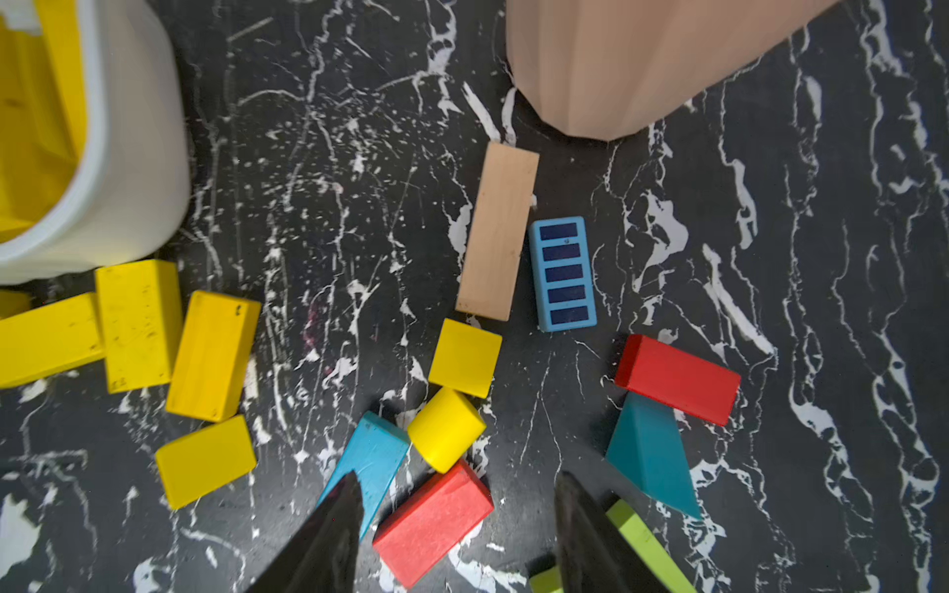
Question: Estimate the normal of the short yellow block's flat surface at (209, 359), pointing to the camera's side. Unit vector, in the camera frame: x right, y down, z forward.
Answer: [0.10, -0.05, -0.99]

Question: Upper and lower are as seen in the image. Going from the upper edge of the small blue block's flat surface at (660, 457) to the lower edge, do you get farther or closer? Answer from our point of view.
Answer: Closer.

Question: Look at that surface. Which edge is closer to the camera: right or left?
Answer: Left.

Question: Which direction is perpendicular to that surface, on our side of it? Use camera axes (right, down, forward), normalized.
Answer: [0.34, -0.66, -0.67]

